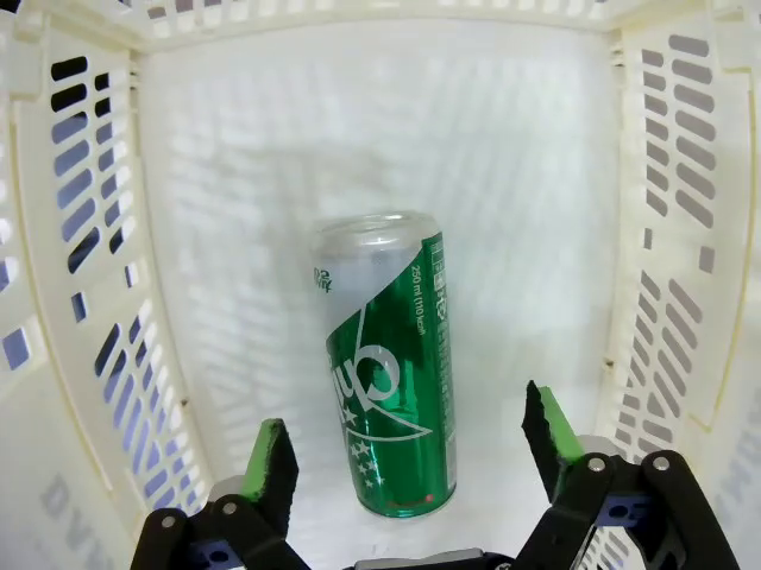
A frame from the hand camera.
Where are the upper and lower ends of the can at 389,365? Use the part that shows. 372,214 and 405,517
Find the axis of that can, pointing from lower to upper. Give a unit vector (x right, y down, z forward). x=-0.10, y=-0.96, z=-0.27
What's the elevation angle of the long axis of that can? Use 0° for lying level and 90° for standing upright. 1 degree
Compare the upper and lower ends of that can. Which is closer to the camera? the upper end
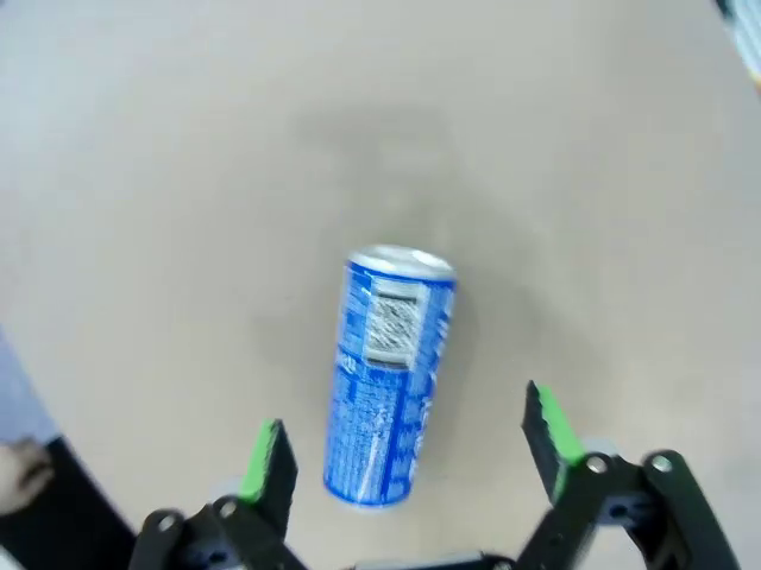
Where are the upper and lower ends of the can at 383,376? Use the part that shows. 403,247 and 362,506
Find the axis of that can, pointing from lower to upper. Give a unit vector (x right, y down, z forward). x=0.14, y=-0.97, z=-0.21
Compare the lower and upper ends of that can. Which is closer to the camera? the upper end
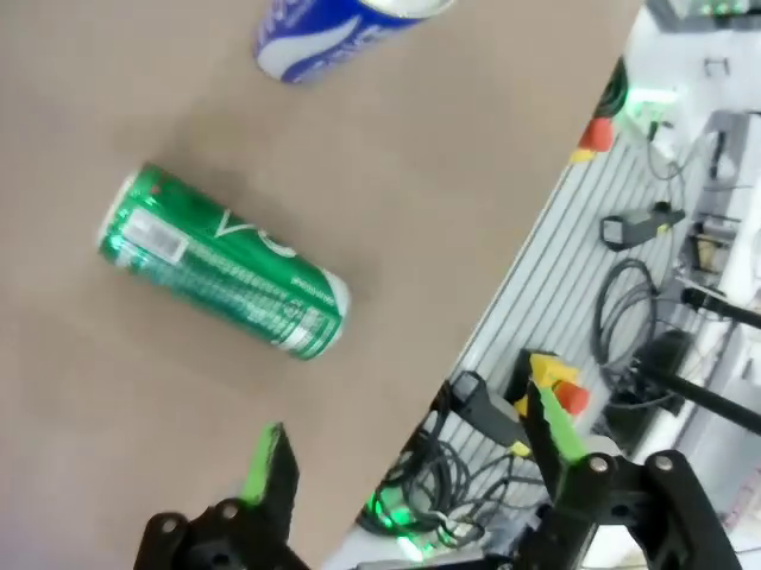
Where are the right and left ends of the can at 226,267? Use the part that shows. 341,332 and 113,200
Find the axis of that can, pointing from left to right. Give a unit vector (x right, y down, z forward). x=0.72, y=0.47, z=0.50
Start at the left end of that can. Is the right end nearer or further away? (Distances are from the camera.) further away
